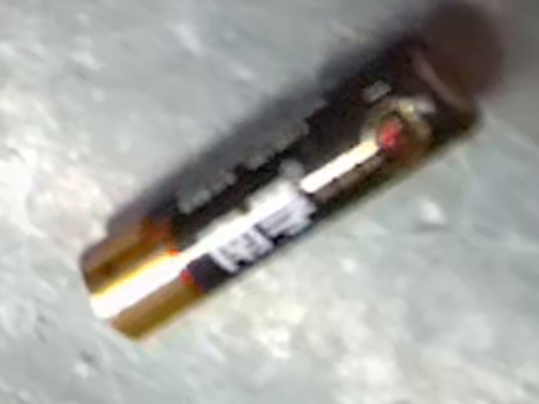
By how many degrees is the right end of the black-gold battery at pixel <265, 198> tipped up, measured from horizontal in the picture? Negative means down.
33
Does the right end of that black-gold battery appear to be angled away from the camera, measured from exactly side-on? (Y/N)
N
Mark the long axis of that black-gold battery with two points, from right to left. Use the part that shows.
<449, 77> and <94, 311>
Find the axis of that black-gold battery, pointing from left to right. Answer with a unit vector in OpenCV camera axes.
(0.75, -0.54, -0.38)
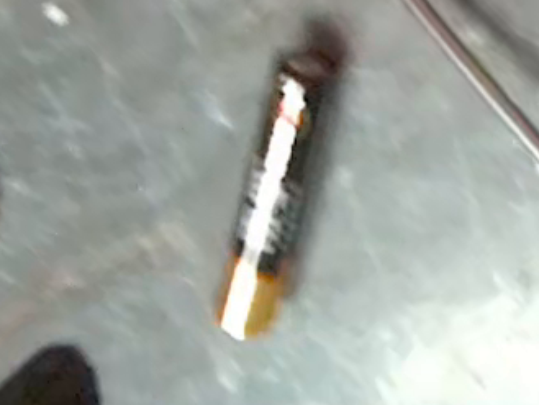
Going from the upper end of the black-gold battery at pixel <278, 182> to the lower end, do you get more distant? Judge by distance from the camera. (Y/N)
Y
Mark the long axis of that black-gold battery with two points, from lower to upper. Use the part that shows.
<241, 339> and <313, 38>
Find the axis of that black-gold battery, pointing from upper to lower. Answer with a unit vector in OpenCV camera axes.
(-0.18, 0.85, 0.50)
